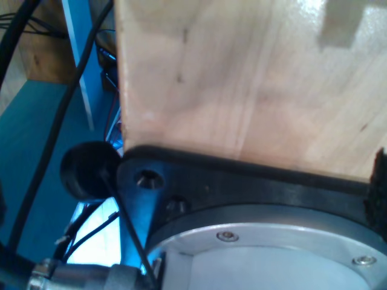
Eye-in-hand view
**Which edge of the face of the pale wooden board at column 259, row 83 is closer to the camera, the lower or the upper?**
upper

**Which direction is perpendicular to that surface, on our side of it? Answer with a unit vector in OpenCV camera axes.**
[-0.13, 0.70, -0.71]

